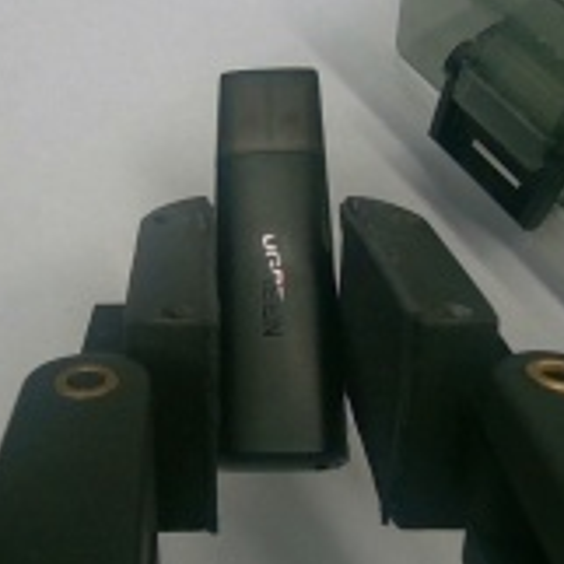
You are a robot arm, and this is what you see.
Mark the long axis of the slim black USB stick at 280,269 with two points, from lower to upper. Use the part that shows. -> 290,468 and 269,70
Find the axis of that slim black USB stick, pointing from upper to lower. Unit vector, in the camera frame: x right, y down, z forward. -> (0.04, 0.87, -0.49)
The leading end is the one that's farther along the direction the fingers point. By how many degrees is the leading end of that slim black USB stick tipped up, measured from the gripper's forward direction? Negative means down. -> 42
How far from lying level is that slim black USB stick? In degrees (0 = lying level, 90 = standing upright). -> 4 deg
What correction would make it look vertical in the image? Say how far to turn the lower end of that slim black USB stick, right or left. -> turn it left by 3 deg
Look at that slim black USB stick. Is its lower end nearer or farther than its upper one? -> nearer
